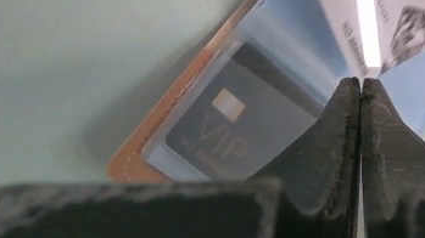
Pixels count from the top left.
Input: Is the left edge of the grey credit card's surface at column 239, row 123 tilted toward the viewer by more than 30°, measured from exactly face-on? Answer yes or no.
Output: no
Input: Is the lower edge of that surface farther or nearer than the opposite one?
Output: nearer
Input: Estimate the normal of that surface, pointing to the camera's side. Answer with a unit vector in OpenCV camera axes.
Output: [0.32, -0.25, -0.91]
